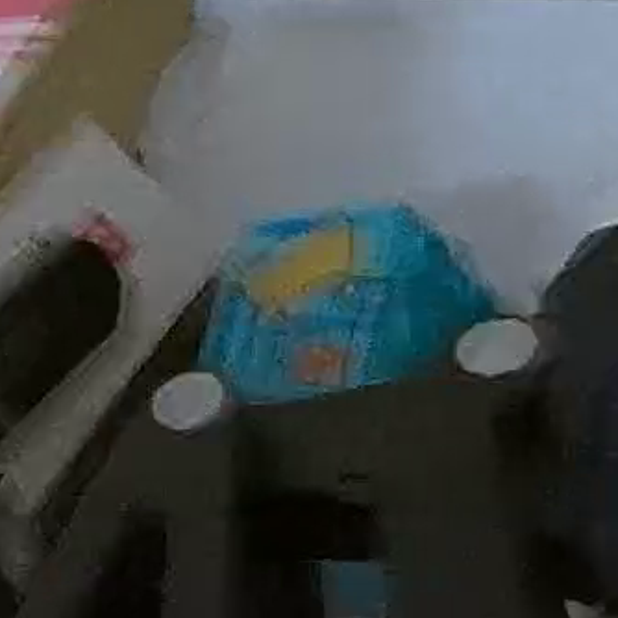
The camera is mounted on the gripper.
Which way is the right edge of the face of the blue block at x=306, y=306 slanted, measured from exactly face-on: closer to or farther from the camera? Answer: closer
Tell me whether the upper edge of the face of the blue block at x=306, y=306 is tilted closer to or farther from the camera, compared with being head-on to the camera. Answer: farther
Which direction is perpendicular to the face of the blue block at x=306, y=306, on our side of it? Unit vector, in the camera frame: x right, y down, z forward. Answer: [-0.56, -0.54, -0.63]
